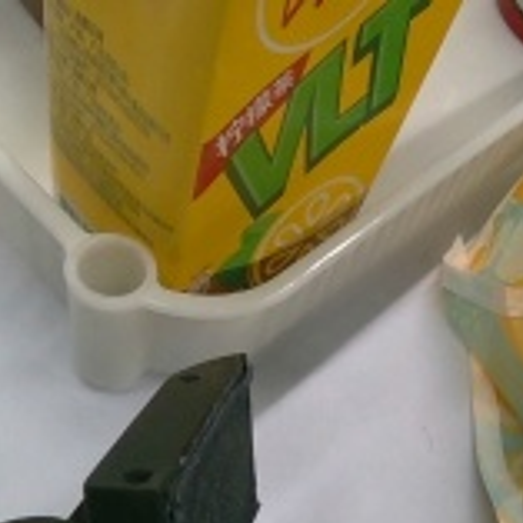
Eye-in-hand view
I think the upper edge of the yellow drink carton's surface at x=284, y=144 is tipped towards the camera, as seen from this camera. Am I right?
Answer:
yes
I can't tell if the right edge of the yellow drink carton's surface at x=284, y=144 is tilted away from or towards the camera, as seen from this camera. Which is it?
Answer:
away from the camera
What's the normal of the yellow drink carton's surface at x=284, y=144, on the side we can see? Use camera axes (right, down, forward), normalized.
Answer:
x=0.65, y=0.67, z=-0.36
